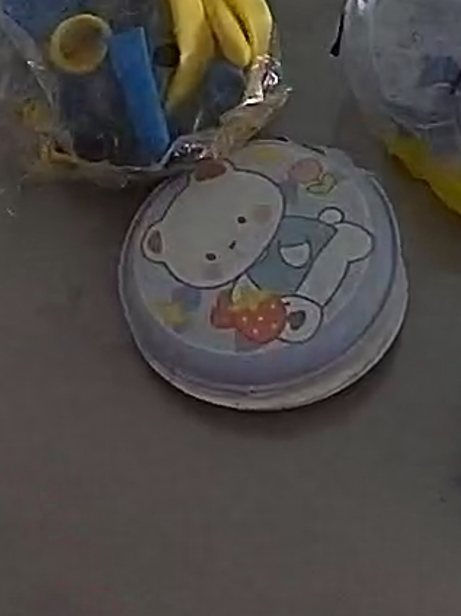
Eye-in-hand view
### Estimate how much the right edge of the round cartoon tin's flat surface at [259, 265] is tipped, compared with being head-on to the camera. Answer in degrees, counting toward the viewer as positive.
12

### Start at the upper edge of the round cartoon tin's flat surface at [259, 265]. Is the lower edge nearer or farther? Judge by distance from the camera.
nearer

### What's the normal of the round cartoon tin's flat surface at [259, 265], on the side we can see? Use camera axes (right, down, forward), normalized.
[-0.21, -0.45, -0.87]

